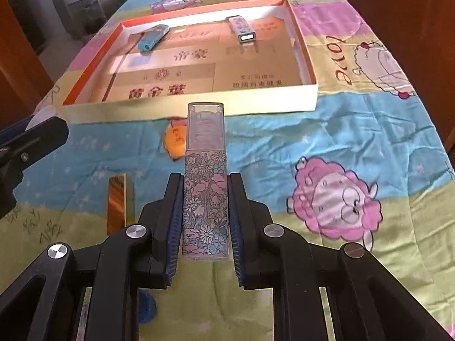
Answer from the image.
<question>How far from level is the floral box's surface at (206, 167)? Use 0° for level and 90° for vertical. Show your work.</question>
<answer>Normal (right, down, forward): [0.06, -0.44, -0.90]
Up: [-0.14, -0.53, -0.84]
Result: 13 deg</answer>
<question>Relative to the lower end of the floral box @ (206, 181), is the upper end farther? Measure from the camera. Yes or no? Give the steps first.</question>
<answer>Ends: upper (205, 102); lower (207, 260)
Axis, lower to upper (right, down, forward): [-0.06, -0.91, 0.42]
Result: yes</answer>
